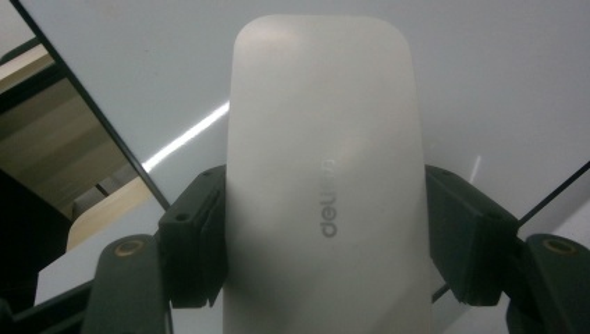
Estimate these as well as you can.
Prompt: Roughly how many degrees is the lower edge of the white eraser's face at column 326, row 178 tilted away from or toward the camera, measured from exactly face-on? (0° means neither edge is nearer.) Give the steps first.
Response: Normal (right, down, forward): x=0.02, y=-0.19, z=-0.98
Result: toward by 9°

